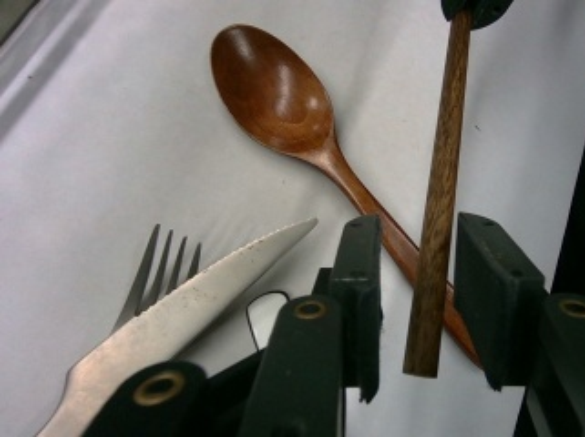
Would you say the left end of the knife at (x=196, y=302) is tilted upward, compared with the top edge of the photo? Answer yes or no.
no
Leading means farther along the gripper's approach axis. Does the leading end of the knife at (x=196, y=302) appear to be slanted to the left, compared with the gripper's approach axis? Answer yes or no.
no
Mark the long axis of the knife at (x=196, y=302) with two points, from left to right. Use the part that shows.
(x=30, y=425) and (x=313, y=215)
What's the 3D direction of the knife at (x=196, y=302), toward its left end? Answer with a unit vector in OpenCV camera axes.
(-0.80, 0.60, 0.00)
